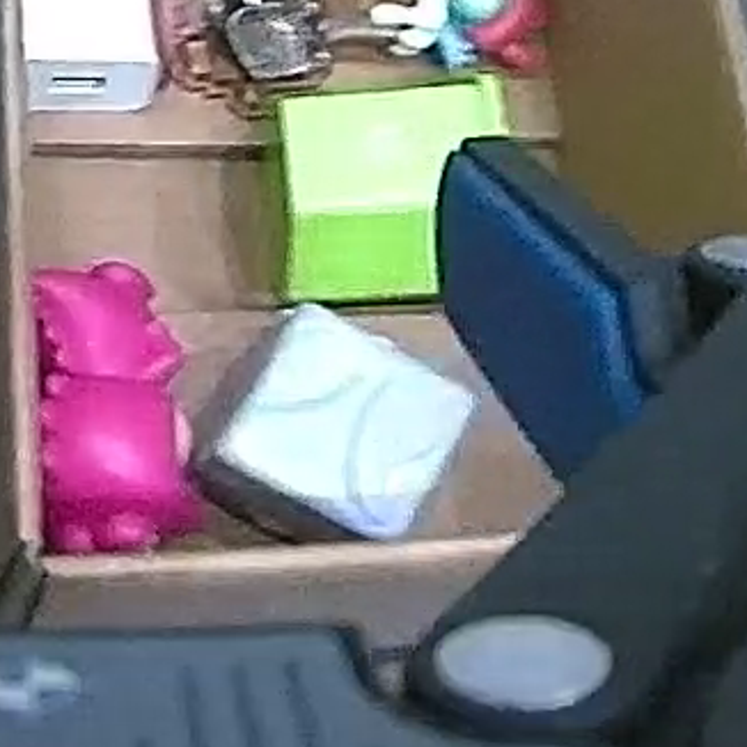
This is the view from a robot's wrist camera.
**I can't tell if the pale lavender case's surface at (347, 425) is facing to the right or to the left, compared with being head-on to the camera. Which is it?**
right

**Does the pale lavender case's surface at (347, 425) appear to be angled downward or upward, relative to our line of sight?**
up

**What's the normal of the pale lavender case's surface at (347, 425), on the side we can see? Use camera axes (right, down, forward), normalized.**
[0.28, -0.20, -0.94]

